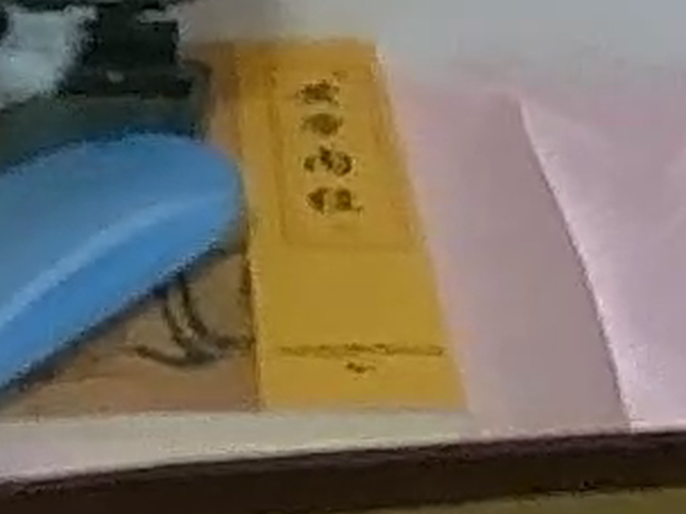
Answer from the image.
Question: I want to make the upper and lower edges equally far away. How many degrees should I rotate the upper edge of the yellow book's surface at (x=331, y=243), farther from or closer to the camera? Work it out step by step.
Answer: Normal (right, down, forward): x=0.04, y=-0.87, z=-0.50
Result: Turn it closer to the camera by 60 deg

